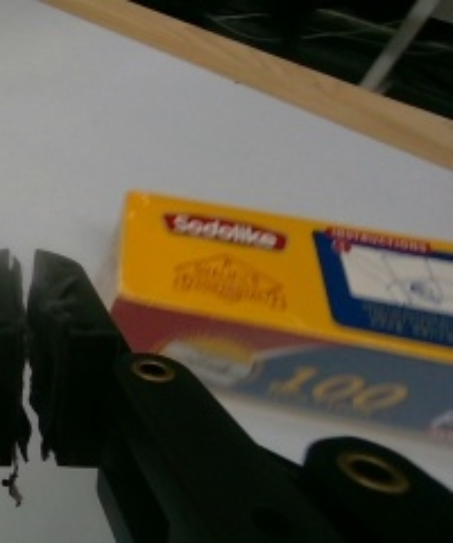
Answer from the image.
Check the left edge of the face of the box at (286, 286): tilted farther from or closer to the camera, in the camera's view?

closer to the camera

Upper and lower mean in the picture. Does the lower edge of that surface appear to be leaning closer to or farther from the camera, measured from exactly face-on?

closer to the camera

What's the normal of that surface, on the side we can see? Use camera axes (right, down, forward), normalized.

x=0.37, y=-0.60, z=-0.71

